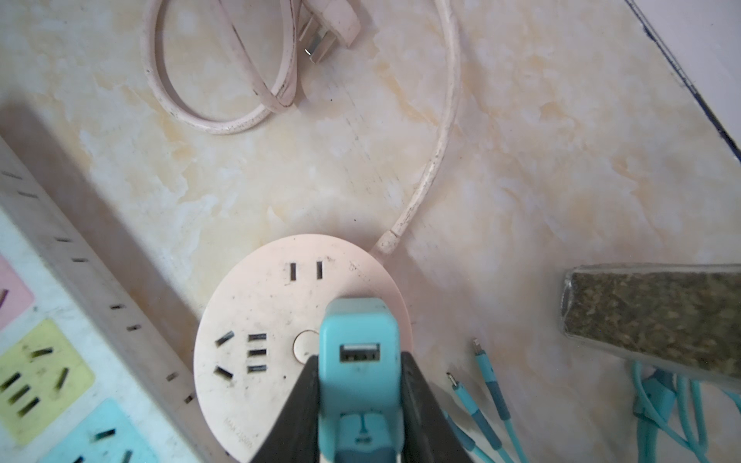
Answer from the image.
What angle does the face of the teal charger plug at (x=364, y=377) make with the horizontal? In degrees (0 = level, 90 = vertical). 4°.
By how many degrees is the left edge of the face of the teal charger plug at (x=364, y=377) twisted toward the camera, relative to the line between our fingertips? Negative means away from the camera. 1
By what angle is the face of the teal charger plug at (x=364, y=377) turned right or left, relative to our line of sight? 3° right.
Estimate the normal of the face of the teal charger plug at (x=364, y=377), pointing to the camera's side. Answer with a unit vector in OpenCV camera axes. [0.07, -0.13, -0.99]
